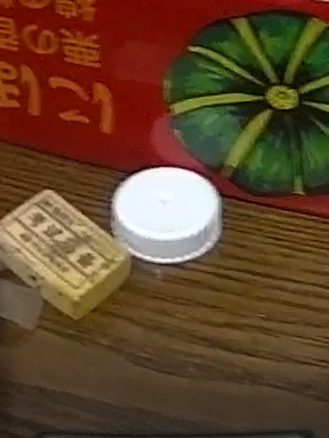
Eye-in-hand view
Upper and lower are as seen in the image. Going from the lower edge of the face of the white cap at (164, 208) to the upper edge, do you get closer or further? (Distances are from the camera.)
Further.

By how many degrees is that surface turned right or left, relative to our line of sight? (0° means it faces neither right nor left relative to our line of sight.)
Right by 3°.

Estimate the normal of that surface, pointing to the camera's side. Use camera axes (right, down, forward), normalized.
[0.04, -0.65, -0.76]

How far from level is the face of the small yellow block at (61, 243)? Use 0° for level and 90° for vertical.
7°.

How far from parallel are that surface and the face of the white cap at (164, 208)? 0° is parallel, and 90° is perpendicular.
2°.

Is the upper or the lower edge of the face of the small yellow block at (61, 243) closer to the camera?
Lower.

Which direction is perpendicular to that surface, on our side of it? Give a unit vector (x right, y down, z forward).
[0.04, -0.61, -0.79]

